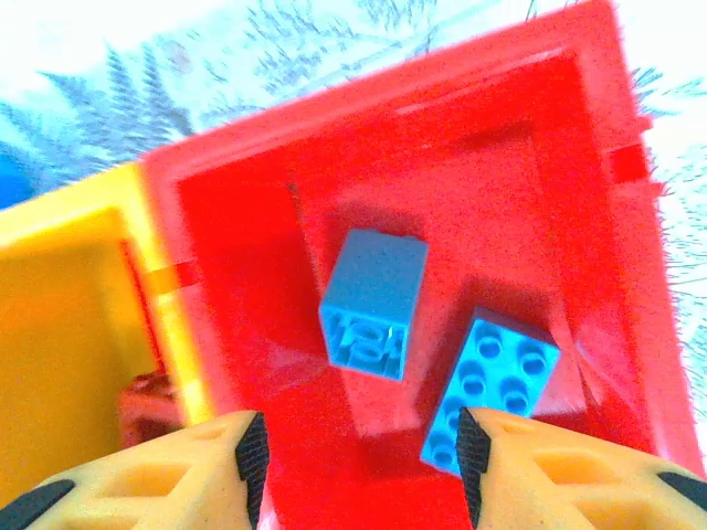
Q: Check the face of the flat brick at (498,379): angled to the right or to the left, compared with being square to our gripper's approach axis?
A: To the left
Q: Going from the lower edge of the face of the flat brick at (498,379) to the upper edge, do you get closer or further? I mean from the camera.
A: Closer
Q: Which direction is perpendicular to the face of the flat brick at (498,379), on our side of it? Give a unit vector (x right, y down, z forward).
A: [-0.27, 0.12, -0.96]
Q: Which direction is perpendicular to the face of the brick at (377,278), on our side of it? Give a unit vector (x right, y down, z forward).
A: [-0.03, -0.60, -0.80]
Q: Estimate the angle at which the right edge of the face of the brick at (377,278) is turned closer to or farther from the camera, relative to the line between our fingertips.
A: 1 deg closer to the camera
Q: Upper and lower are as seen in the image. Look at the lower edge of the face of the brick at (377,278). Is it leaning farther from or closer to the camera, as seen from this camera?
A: Closer to the camera
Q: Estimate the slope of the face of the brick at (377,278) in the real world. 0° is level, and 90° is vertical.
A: 47 deg
